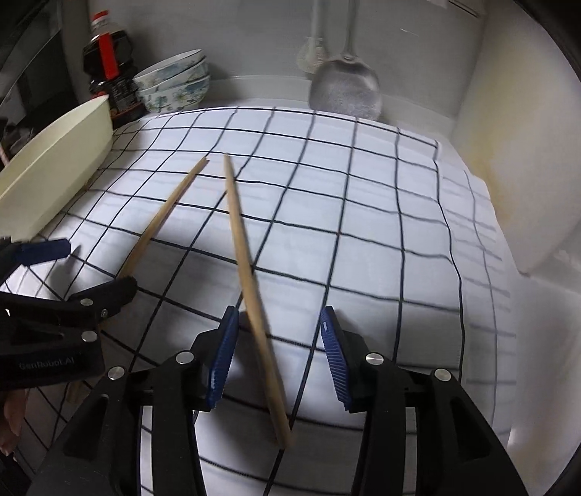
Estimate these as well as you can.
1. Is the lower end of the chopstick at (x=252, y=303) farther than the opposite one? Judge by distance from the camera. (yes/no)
no
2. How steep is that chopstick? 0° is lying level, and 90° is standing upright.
0°
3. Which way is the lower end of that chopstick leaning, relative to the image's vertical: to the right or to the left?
right
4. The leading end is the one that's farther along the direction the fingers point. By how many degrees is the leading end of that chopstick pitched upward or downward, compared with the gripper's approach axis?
42° up
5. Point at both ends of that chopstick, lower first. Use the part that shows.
(x=289, y=447) and (x=226, y=154)
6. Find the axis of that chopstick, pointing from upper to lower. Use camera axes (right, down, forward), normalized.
(0.27, 0.79, -0.56)
